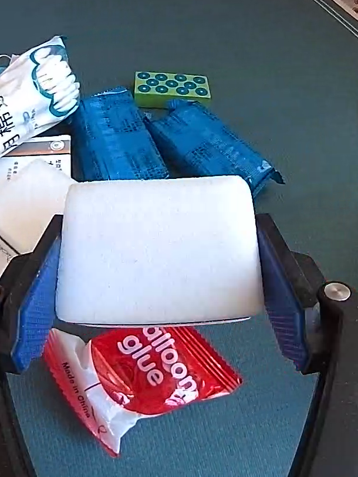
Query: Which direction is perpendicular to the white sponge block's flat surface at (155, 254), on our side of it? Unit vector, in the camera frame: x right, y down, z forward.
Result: [-0.01, -0.25, -0.97]
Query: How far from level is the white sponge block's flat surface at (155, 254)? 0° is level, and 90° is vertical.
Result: 16°
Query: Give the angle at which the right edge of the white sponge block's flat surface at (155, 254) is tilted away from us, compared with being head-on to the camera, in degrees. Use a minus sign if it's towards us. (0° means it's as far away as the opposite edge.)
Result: -4
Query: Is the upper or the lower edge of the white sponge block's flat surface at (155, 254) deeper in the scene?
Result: upper
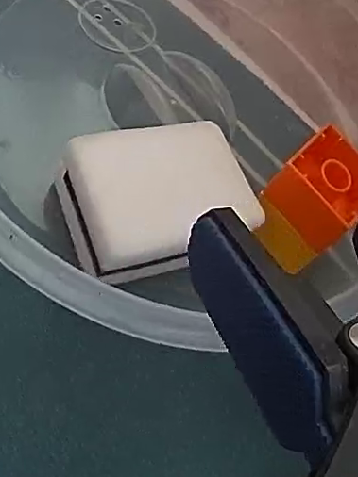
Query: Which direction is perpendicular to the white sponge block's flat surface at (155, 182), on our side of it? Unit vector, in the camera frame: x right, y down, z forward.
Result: [0.39, -0.37, -0.85]
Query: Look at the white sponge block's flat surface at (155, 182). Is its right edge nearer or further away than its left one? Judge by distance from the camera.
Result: further away
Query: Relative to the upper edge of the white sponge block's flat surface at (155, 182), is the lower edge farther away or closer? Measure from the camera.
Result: closer
